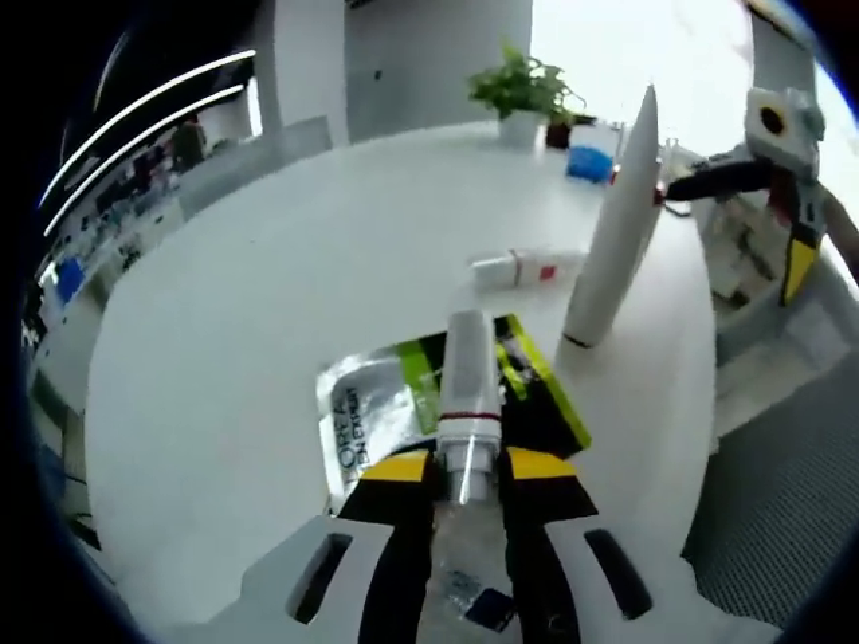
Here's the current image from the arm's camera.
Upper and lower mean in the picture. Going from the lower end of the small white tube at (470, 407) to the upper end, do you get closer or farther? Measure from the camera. Farther.
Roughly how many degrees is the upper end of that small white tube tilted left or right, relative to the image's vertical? Right by 1 deg.
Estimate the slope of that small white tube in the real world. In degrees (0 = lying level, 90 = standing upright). 8 deg.
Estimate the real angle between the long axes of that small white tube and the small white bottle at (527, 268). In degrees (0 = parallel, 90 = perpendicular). 77 deg.
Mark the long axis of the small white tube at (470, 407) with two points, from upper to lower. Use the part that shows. (471, 310) and (468, 504)
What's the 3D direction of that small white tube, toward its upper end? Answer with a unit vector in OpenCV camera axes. (0.12, -0.61, 0.78)
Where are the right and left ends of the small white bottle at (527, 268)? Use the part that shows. (584, 262) and (471, 275)
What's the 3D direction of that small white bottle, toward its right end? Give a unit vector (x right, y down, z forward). (0.99, -0.17, 0.00)
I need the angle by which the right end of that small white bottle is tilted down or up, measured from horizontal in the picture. Up by 7 deg.
